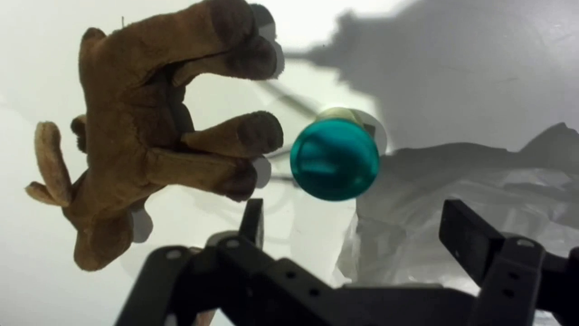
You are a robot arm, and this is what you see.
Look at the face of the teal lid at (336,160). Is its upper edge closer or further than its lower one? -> closer
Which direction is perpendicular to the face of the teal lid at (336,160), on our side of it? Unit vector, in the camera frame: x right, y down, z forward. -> (-0.18, 0.37, -0.91)
